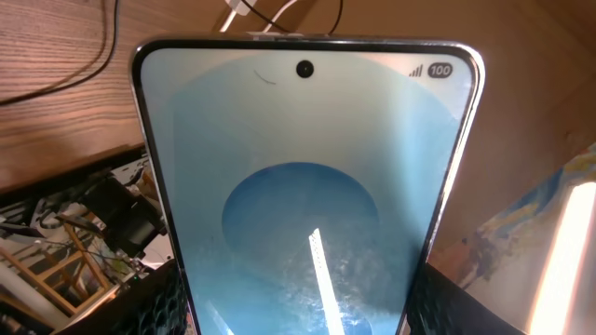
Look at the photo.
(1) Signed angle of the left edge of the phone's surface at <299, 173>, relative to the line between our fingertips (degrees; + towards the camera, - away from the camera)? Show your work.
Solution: Normal (right, down, forward): x=-0.01, y=0.46, z=-0.89
Line between the fingertips: x=1.00, y=0.01, z=0.00
Result: 0
